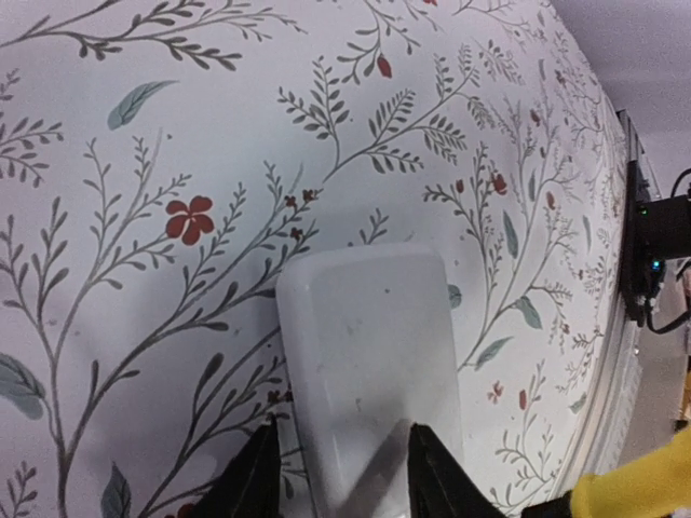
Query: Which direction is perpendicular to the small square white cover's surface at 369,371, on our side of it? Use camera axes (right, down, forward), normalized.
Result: x=0.53, y=-0.11, z=-0.84
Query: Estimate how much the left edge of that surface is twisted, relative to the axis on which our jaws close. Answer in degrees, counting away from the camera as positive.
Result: -32
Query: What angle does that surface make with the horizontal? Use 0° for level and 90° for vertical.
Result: 2°.
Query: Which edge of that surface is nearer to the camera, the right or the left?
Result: Left.
